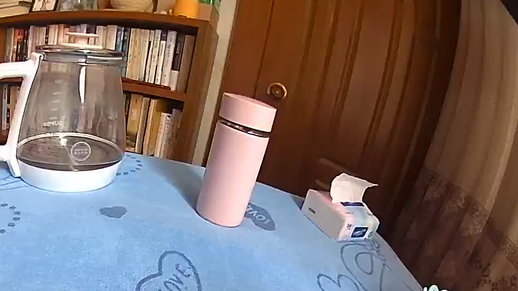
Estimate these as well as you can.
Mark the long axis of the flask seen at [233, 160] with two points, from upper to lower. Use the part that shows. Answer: [247, 96] and [216, 224]
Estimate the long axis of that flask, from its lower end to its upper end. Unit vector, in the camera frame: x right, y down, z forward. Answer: x=0.28, y=-0.94, z=-0.20
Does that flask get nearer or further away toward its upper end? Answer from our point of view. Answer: Nearer.
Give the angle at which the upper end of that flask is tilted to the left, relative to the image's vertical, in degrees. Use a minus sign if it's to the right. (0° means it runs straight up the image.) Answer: -13
